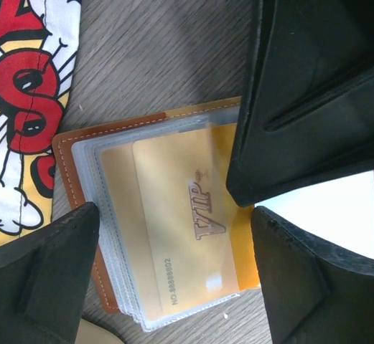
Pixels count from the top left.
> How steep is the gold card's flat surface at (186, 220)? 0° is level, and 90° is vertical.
8°
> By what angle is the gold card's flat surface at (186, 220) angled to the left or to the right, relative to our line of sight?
11° to the right
